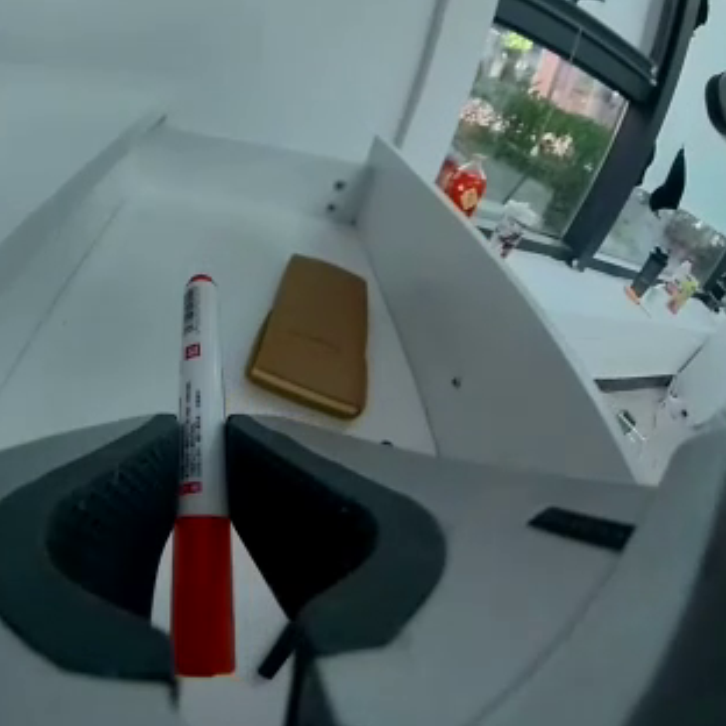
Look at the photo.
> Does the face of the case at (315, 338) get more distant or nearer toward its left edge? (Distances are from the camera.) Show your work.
Normal (right, down, forward): [0.43, -0.61, -0.67]
Result: Nearer
